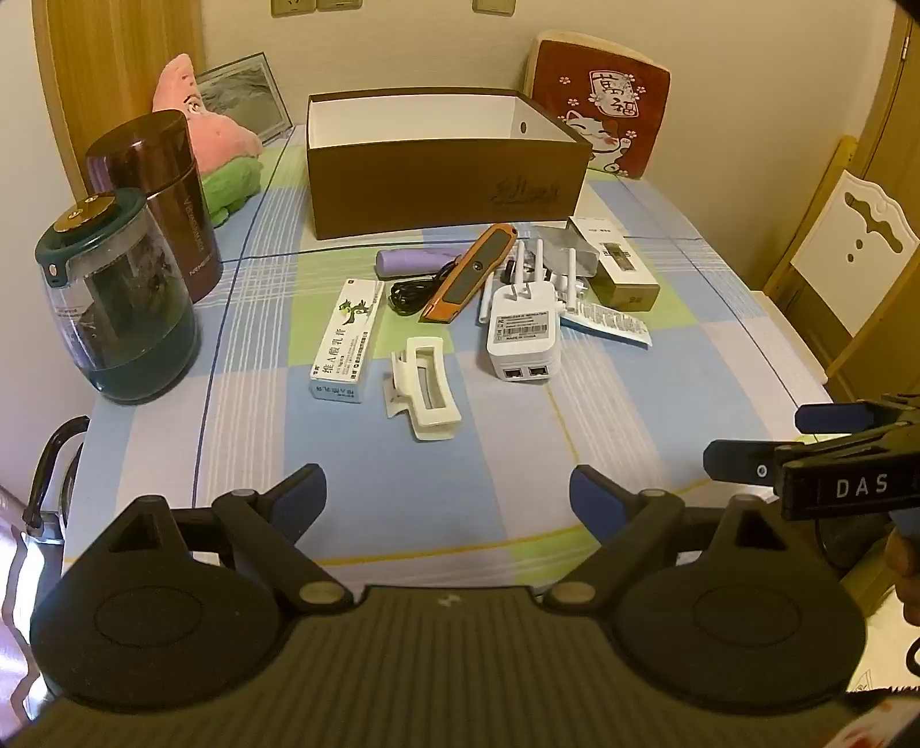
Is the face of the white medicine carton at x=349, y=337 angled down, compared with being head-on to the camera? no
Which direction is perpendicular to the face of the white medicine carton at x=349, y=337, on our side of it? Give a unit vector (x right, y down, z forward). x=0.12, y=-0.64, z=-0.76
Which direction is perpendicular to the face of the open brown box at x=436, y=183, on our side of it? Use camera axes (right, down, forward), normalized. x=0.28, y=0.79, z=-0.55
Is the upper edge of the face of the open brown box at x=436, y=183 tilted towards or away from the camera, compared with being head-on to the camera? towards
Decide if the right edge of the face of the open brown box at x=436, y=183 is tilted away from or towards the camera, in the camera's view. away
